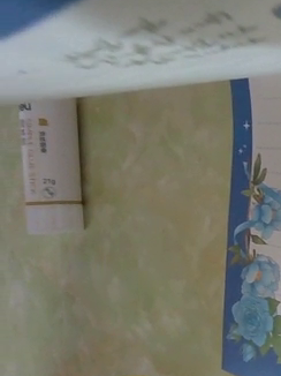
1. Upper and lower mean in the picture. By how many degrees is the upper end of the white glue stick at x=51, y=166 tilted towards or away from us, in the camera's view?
away from us by 5 degrees
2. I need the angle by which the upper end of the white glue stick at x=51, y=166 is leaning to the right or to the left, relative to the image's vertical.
to the left by 4 degrees
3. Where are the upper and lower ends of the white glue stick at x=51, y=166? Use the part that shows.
x=46, y=97 and x=56, y=233
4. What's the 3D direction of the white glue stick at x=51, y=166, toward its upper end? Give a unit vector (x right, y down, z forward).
x=-0.05, y=-1.00, z=0.04
